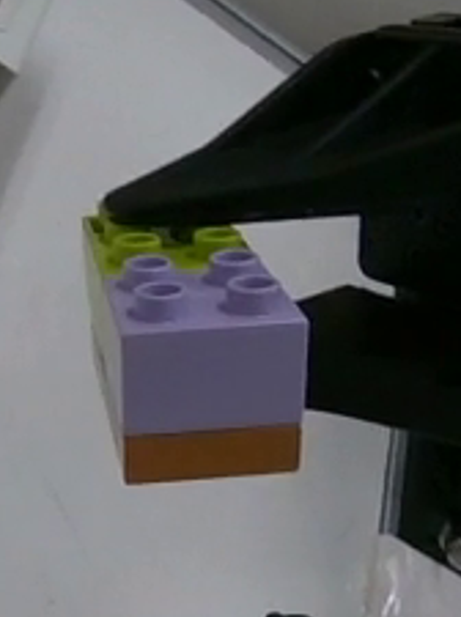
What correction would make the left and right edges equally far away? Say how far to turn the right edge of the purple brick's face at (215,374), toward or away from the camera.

Turn it toward the camera by 10 deg

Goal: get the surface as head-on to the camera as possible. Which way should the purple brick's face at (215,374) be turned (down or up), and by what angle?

Turn it up by 21 deg

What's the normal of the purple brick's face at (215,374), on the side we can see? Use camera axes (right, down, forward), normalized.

(0.18, 0.31, -0.93)

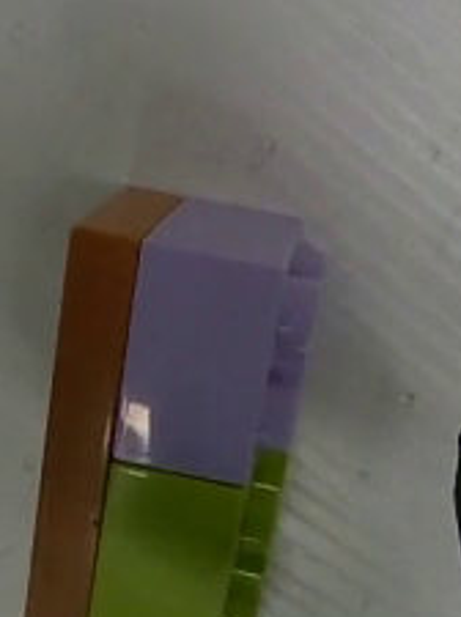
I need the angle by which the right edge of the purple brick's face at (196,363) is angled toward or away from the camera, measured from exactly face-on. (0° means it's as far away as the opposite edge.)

Toward the camera by 6 deg

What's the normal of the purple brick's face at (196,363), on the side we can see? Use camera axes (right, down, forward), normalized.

(-0.07, 0.22, -0.97)

